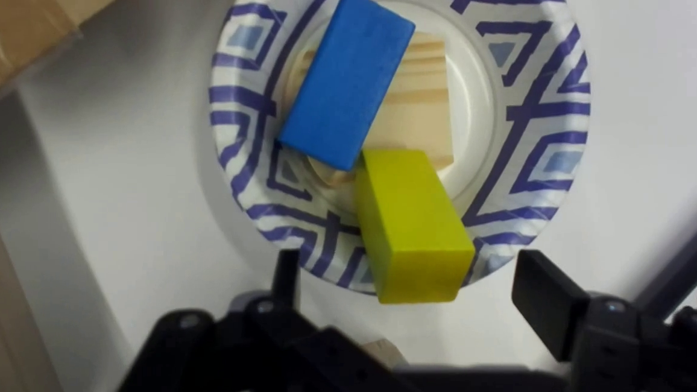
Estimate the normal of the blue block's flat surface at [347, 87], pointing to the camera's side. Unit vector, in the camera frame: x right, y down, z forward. (0.11, 0.04, -0.99)
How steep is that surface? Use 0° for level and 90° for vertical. 3°
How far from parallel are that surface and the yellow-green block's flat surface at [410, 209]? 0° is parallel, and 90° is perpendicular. 56°
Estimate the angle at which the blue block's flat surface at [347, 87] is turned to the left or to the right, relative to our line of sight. 6° to the right
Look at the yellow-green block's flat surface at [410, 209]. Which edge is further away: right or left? the right edge
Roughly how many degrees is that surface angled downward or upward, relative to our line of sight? 53° upward
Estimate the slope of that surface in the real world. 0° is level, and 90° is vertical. 55°
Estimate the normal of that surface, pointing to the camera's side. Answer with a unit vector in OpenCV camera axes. (0.09, -0.81, -0.58)
